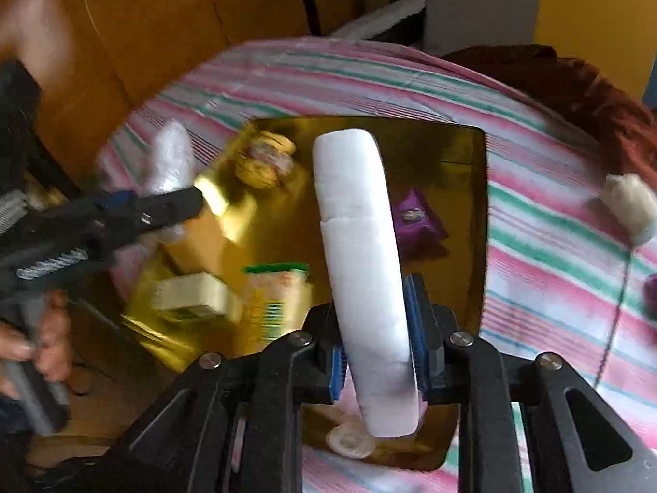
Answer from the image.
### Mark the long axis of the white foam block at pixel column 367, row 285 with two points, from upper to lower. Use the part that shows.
column 343, row 130 and column 395, row 437

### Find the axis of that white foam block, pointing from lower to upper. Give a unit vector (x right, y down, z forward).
x=-0.16, y=-0.98, z=-0.09

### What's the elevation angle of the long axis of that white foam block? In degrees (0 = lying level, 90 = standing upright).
37 degrees

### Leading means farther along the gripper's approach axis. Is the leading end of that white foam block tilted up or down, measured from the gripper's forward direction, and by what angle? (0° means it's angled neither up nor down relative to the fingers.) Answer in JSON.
{"direction": "up", "degrees": 74}

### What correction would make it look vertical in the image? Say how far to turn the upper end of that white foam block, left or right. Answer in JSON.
{"turn": "right", "degrees": 10}

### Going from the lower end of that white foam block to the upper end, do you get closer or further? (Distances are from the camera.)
closer

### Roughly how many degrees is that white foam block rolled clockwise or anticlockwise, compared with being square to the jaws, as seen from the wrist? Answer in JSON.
{"direction": "anticlockwise", "degrees": 9}

